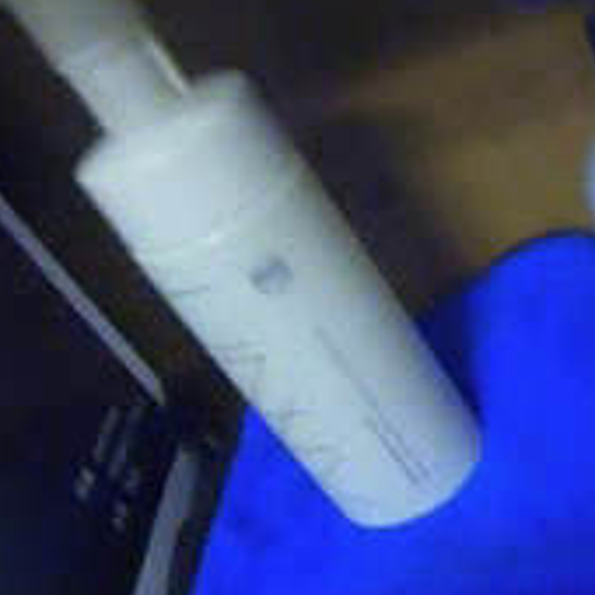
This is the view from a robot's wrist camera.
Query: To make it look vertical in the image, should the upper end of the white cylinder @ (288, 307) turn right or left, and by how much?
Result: turn it right by 36 degrees
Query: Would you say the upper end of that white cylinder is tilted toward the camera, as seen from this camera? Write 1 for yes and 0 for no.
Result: 1
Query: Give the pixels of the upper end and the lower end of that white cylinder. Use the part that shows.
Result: (148, 106) and (434, 506)
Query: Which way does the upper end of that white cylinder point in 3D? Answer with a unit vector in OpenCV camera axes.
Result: [-0.49, -0.78, -0.39]
